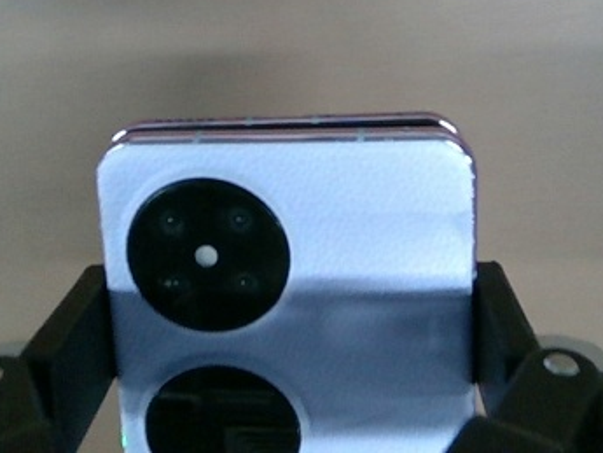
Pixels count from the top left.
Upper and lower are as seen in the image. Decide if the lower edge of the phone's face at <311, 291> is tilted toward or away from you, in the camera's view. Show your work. Normal (right, down, forward): [-0.07, 0.43, -0.90]
Result: Away.
